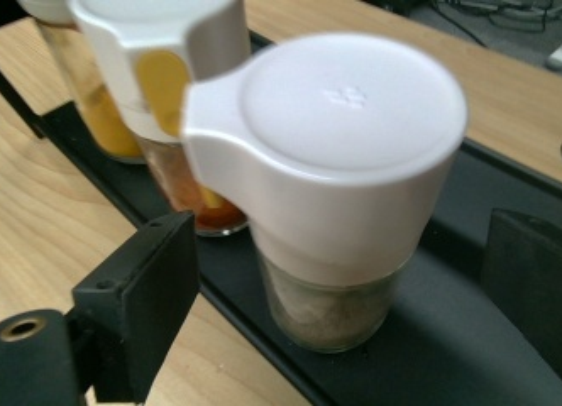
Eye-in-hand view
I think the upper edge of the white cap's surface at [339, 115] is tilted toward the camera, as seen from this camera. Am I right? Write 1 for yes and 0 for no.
0
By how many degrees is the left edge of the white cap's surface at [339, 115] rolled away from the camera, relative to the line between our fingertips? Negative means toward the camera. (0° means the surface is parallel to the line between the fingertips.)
0
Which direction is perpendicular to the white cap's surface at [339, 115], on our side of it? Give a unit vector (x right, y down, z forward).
[-0.05, -0.57, -0.82]
